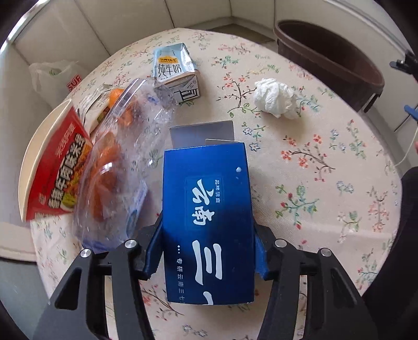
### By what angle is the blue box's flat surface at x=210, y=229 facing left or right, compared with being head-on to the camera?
Left by 6°

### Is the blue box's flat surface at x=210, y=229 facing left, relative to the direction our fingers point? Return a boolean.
True

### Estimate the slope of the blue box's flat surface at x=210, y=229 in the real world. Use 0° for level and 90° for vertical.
3°

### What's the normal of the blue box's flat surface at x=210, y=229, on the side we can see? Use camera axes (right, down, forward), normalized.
[-0.12, -0.32, -0.94]

